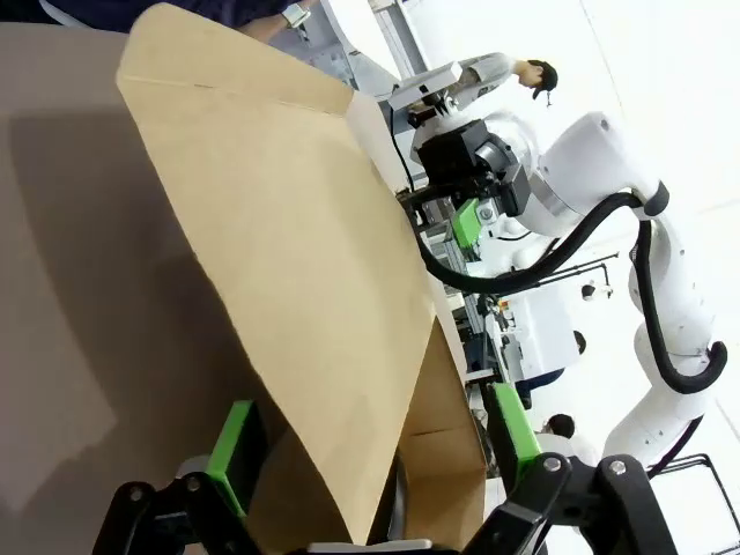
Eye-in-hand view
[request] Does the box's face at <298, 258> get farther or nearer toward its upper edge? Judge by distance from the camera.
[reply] Farther.
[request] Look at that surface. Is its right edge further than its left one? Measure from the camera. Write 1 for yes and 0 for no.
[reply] 1
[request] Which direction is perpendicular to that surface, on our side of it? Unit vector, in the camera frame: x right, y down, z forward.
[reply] [0.89, -0.32, -0.32]
